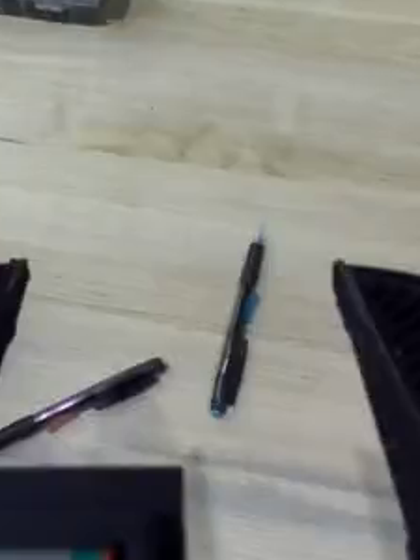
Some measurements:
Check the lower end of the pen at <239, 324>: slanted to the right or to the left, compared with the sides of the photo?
to the left

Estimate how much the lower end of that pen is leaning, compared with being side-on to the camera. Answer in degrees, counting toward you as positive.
20

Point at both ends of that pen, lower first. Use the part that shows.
<219, 418> and <258, 233>

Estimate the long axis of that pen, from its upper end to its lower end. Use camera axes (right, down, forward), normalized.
[-0.22, 0.90, -0.38]

